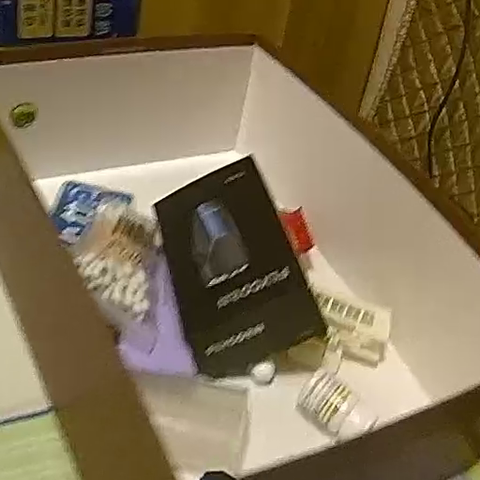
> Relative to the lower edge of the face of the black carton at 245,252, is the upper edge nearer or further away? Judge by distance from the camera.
Further away.
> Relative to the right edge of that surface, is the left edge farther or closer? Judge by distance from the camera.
Farther.
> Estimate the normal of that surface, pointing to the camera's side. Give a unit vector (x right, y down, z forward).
[-0.35, -0.62, -0.71]
